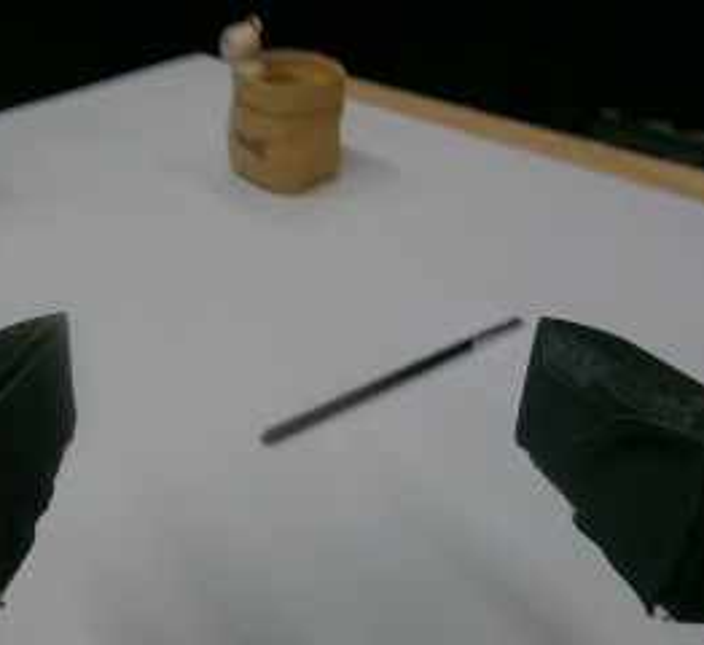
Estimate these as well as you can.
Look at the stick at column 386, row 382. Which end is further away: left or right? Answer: Right
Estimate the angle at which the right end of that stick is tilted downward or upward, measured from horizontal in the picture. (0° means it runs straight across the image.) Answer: Up by 25°
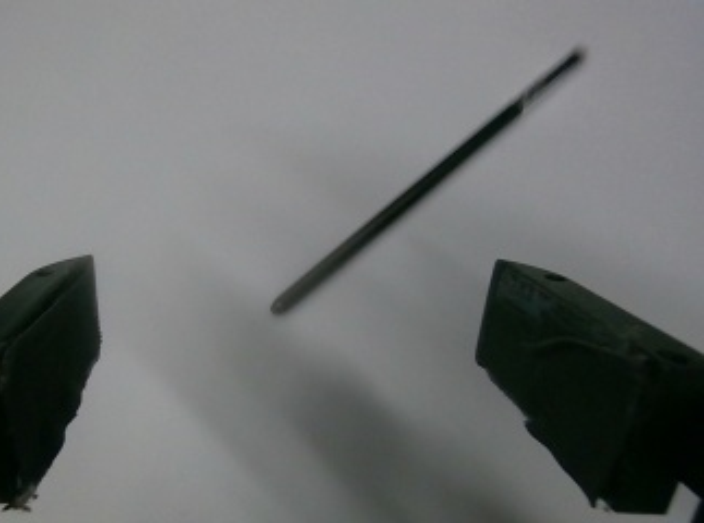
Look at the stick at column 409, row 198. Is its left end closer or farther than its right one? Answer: Closer
